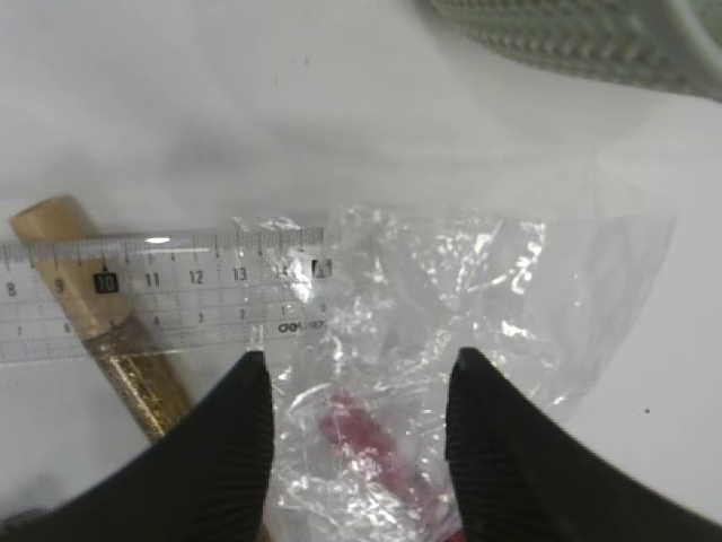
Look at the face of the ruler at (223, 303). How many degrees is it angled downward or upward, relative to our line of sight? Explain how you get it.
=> Normal (right, down, forward): (0.09, 0.34, -0.94)
Result: 23 degrees down.
